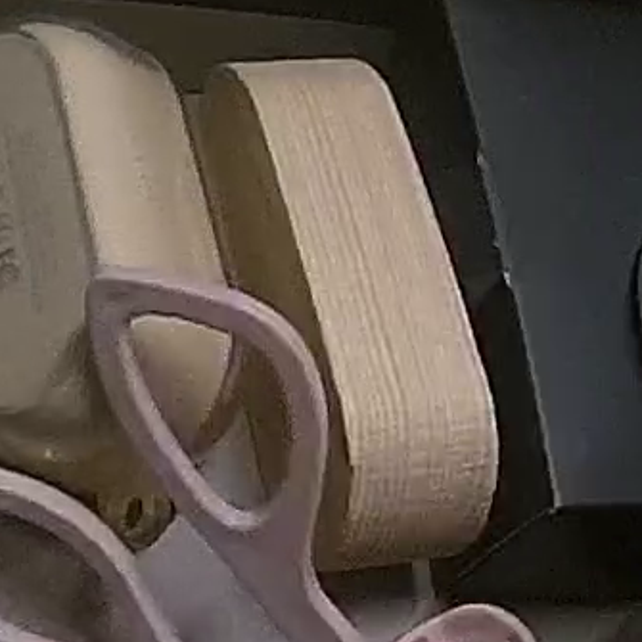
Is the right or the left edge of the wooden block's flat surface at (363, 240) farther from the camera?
right
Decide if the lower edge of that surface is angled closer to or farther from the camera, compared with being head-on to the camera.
closer
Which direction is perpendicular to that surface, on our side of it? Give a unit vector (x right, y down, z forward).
(0.28, -0.48, -0.83)
